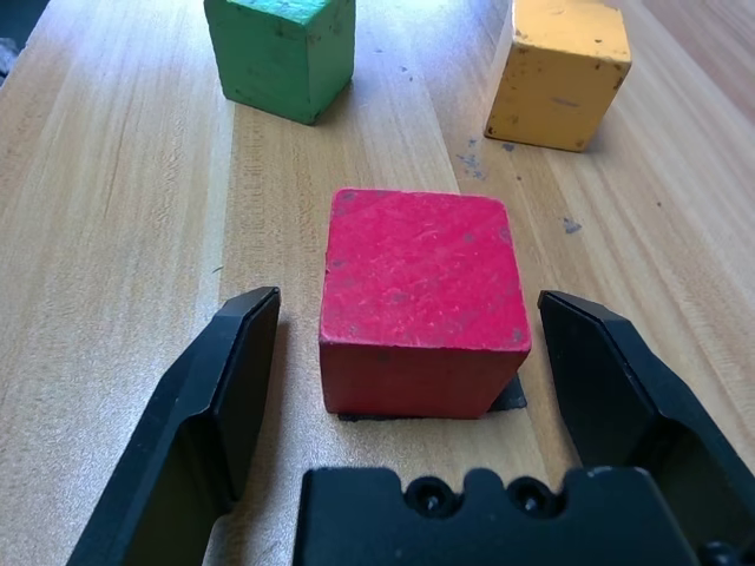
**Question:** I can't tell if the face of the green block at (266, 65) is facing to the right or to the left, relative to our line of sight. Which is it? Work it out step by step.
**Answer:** Normal (right, down, forward): x=-0.37, y=0.74, z=-0.56
Result: To the left

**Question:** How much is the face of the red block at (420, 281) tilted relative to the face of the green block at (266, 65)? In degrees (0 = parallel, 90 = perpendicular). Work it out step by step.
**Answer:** Normal (right, down, forward): x=0.06, y=-0.52, z=-0.85
Other normal: x=-0.37, y=0.74, z=-0.56
Result: 86 deg

